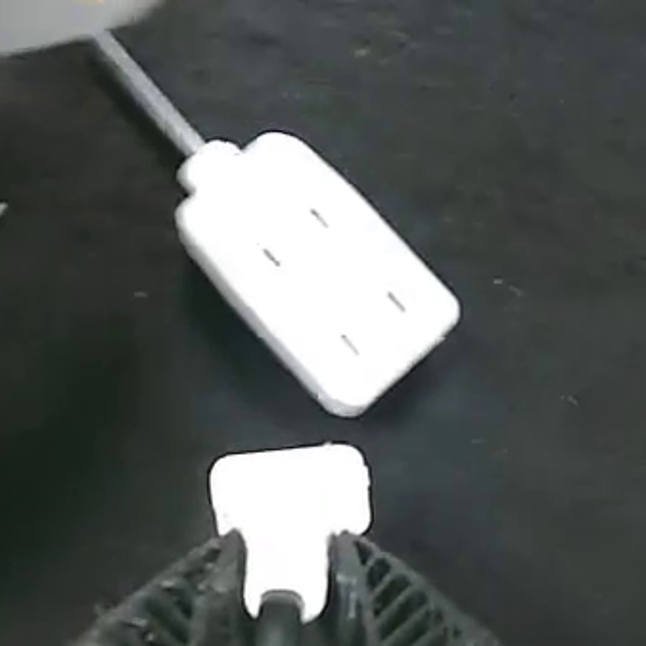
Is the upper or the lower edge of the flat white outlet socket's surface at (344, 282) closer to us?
the lower edge
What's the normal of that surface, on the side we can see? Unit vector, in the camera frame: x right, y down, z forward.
(0.10, -0.23, -0.97)
